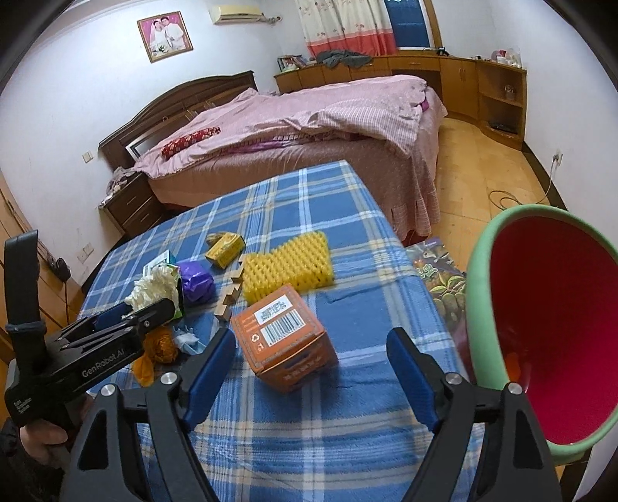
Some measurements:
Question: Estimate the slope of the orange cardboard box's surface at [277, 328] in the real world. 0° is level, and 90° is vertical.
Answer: 2 degrees

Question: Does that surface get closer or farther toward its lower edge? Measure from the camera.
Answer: Closer

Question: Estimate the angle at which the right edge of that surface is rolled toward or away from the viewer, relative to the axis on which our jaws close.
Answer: 14 degrees toward

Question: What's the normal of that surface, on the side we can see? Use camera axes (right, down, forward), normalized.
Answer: [-0.24, -0.71, -0.67]

